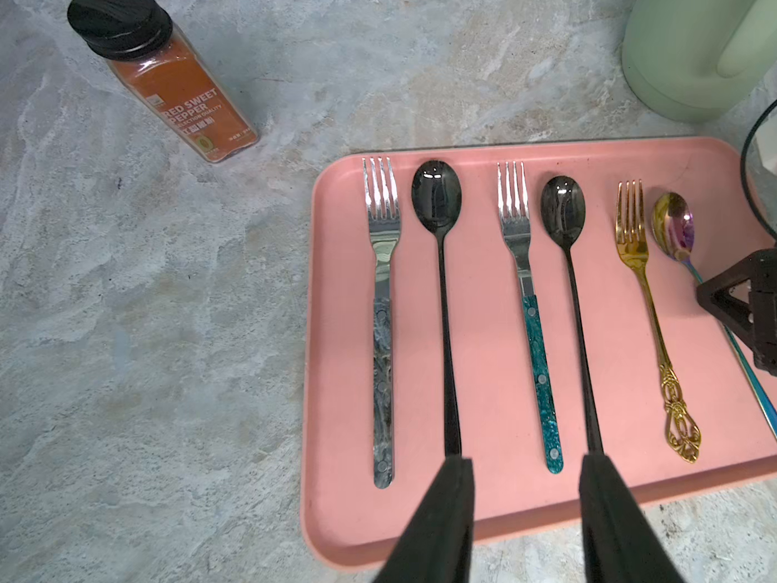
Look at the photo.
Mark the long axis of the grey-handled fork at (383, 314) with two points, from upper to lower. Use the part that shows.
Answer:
(384, 157) and (381, 488)
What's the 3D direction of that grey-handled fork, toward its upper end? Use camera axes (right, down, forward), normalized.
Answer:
[-0.01, -0.95, 0.30]
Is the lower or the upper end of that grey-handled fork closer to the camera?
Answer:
the lower end
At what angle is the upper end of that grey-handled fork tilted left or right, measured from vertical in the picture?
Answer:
1 deg right
